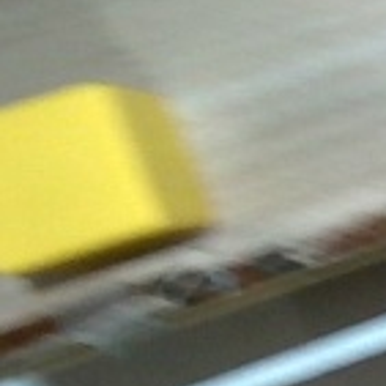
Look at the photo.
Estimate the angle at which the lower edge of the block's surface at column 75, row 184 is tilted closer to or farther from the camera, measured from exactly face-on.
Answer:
7 degrees closer to the camera
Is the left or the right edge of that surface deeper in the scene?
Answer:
the left edge
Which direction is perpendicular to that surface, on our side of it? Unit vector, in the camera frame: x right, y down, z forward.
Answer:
(-0.30, -0.11, -0.95)
